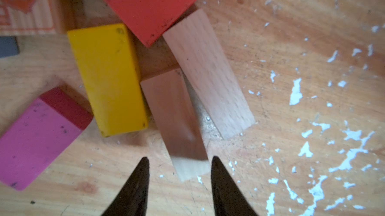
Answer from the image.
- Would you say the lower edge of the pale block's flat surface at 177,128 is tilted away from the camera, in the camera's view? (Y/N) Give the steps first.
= Normal (right, down, forward): x=0.16, y=0.40, z=-0.90
Result: Y
